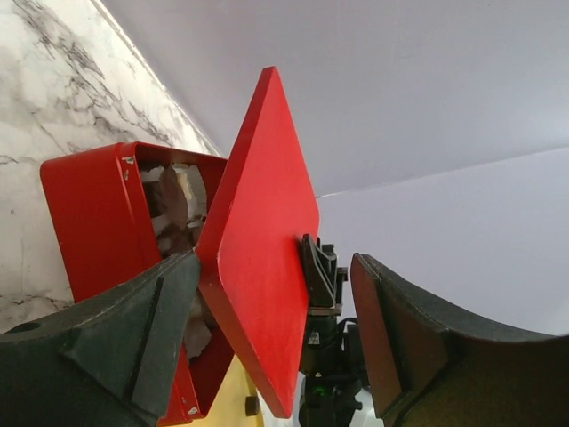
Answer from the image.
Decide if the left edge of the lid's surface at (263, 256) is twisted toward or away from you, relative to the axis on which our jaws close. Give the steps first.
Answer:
Normal (right, down, forward): [0.97, -0.08, -0.25]
Line between the fingertips: [1.00, 0.00, -0.01]
Result: toward
